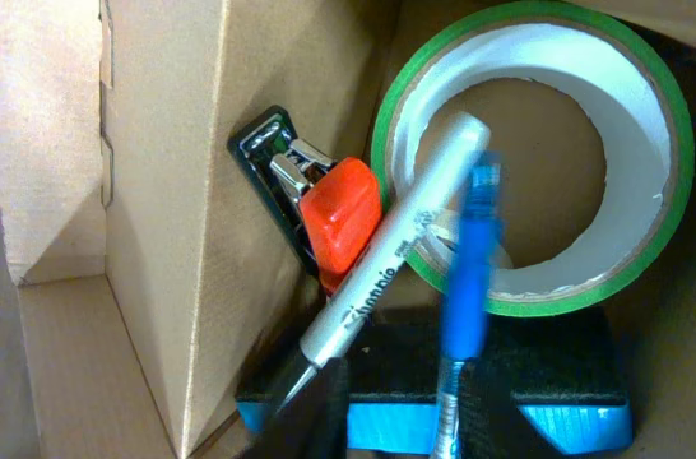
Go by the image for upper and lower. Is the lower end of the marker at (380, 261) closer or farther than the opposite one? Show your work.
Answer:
Ends: lower (273, 412); upper (480, 121)
Axis, upper to lower (right, down, forward): [-0.54, 0.81, 0.23]
Result: farther
